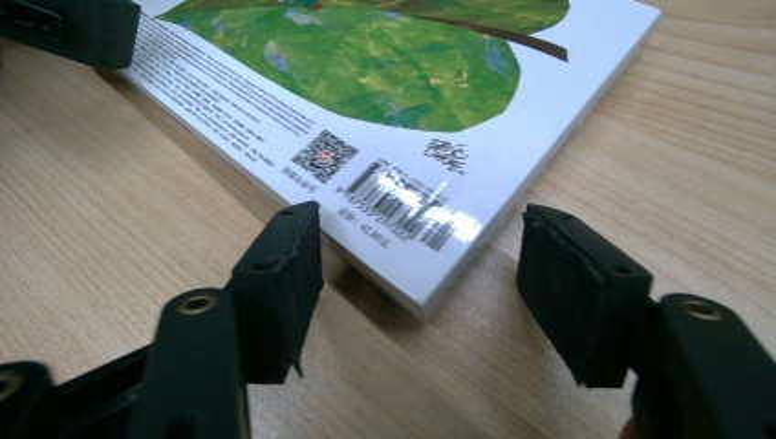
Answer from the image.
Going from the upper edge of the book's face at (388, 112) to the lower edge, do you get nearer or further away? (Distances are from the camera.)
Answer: Nearer
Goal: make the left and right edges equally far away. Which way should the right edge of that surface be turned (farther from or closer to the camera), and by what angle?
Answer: Turn it 7° farther from the camera
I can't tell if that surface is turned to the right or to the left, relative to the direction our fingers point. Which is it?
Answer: Left
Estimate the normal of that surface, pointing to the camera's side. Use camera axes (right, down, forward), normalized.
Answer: [-0.10, -0.44, -0.89]
